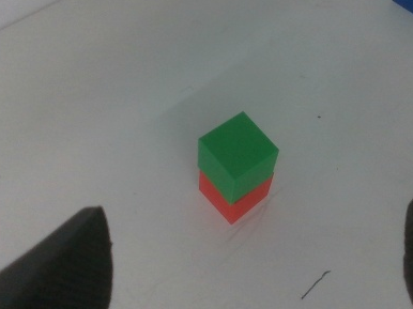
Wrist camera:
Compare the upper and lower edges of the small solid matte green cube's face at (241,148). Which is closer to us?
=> the lower edge
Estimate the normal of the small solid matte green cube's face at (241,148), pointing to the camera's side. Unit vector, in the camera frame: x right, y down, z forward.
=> x=-0.01, y=-0.39, z=-0.92
